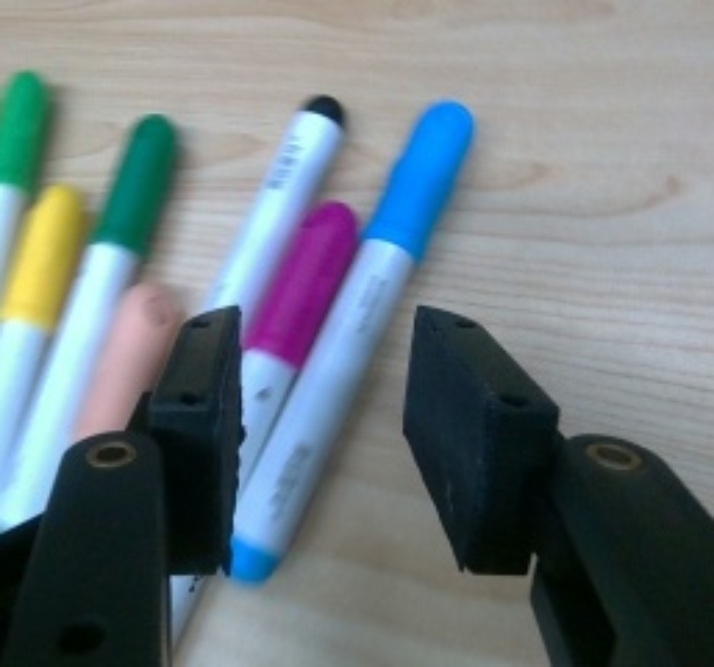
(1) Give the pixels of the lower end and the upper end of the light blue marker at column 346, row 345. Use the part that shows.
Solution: column 238, row 579 and column 457, row 103
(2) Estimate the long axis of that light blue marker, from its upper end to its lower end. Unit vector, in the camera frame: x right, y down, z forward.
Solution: [-0.40, 0.88, -0.26]
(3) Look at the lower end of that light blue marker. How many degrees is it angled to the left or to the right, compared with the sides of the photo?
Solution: Left by 25°.
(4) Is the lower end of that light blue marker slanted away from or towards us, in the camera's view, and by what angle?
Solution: Towards by 16°.
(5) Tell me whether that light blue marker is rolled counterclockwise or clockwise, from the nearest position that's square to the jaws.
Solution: CW.
